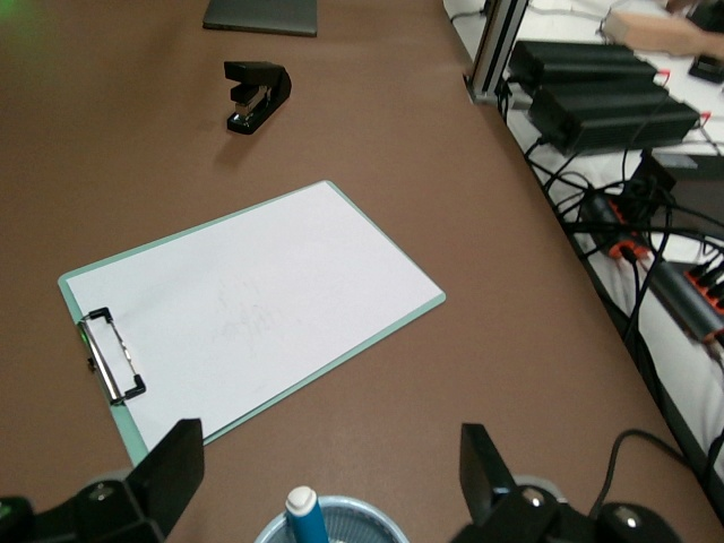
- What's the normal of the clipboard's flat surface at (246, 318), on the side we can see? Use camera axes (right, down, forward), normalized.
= [0.12, -0.66, -0.74]
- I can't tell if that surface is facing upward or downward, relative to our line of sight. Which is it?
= upward
